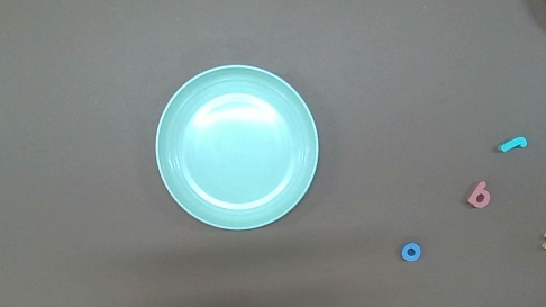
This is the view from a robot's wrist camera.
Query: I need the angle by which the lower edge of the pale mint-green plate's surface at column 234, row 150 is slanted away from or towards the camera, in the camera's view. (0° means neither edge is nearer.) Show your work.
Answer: Normal (right, down, forward): (0.07, 0.00, -1.00)
Result: 0°
